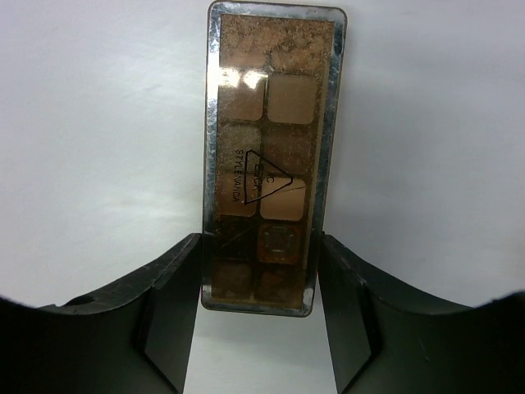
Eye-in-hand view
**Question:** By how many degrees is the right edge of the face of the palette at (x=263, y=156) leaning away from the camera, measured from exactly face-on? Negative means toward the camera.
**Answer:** -1

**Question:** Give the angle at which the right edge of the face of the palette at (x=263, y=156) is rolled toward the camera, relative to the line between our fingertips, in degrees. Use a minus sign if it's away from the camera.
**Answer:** 1

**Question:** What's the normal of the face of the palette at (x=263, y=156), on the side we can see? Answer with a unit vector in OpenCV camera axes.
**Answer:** (-0.03, 0.24, -0.97)

